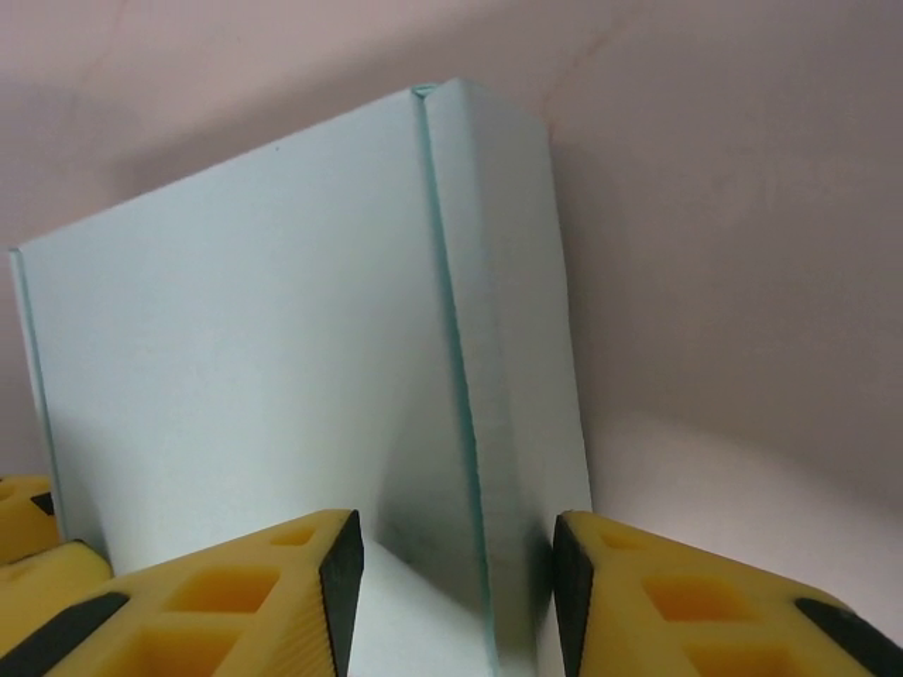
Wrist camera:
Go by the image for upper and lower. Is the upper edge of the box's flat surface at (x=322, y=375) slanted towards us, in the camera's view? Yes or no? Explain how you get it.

Normal (right, down, forward): [-0.50, 0.10, -0.86]
Result: yes

